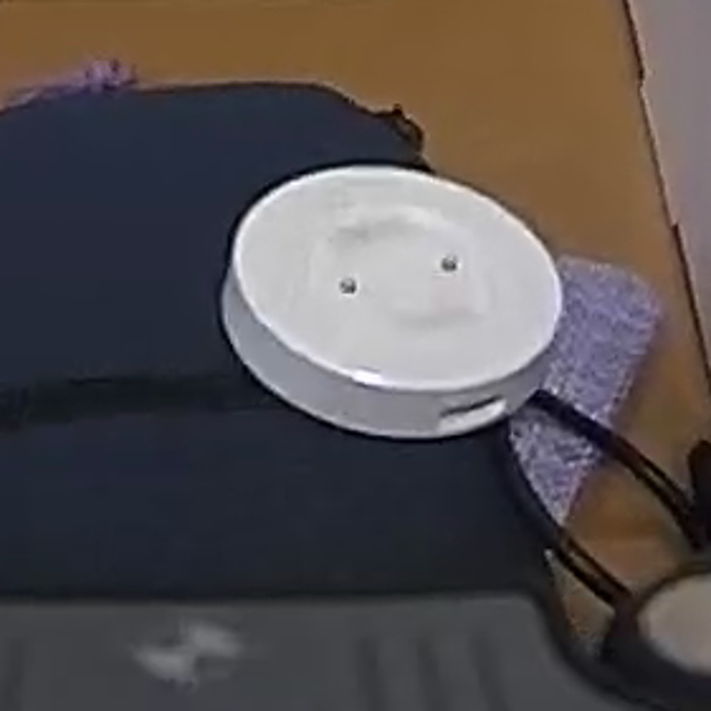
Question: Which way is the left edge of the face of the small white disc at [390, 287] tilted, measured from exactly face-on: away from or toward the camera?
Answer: Toward.

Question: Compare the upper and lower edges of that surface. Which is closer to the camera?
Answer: Lower.

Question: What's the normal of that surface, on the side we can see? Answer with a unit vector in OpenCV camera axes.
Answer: [0.16, -0.70, -0.70]

